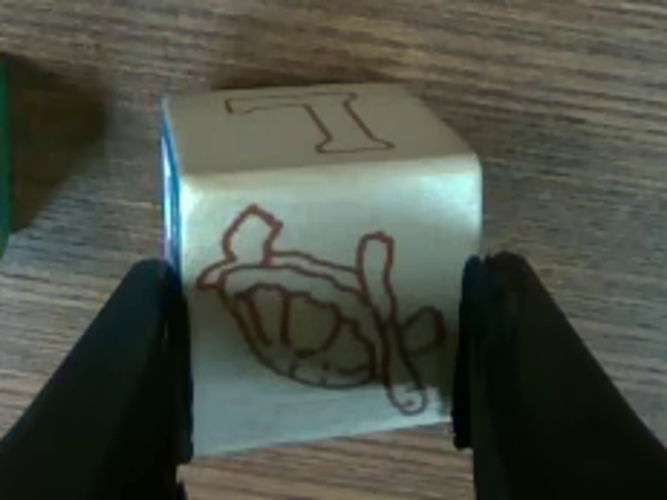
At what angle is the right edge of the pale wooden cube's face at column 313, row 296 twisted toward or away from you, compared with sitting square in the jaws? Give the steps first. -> Normal (right, down, forward): (0.13, 0.44, -0.89)
Line between the fingertips: (1.00, 0.01, 0.01)
Result: Away from me by 7°.
